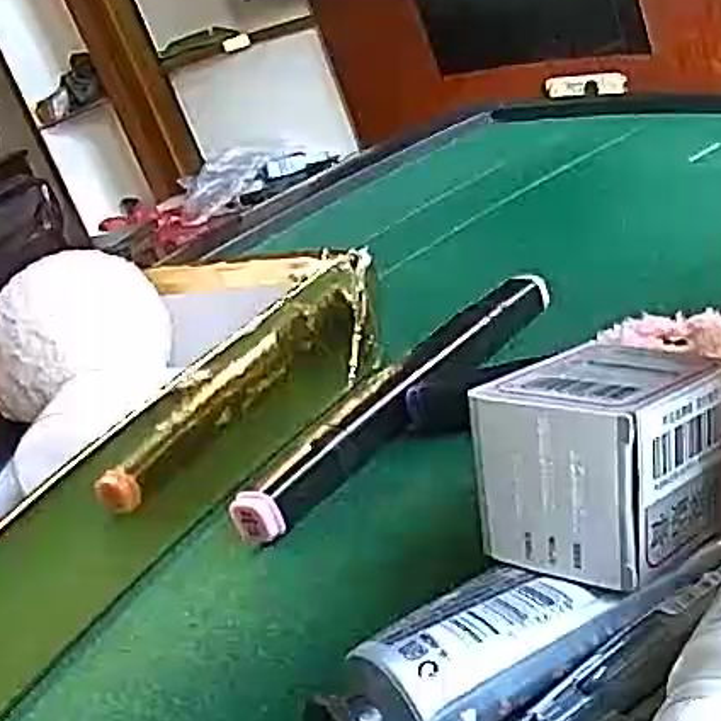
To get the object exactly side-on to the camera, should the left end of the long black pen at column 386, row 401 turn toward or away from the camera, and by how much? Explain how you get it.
Ends: left column 238, row 534; right column 540, row 278
Axis, right to left (right, down, forward): x=-0.57, y=0.48, z=-0.67
Result: turn it 43° away from the camera
